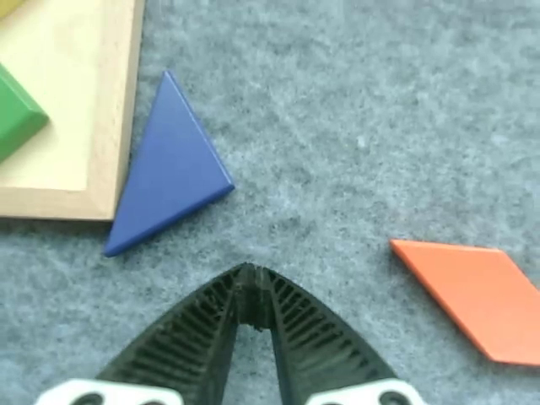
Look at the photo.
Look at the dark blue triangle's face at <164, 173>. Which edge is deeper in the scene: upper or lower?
The upper edge.
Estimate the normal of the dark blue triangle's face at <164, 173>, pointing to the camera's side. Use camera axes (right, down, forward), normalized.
[-0.02, -0.14, -0.99]
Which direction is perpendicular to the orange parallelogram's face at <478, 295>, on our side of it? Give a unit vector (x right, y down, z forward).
[-0.03, -0.10, -0.99]
